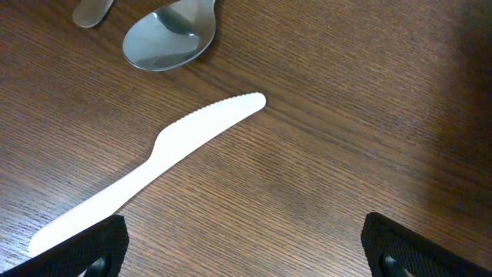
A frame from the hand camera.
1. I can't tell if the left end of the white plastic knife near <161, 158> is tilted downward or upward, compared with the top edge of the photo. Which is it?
down
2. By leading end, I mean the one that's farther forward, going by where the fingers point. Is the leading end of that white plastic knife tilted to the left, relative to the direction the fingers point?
no
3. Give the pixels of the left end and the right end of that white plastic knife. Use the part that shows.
<31, 255> and <257, 86>
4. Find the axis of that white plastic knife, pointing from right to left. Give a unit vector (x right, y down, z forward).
[-0.80, 0.60, -0.02]
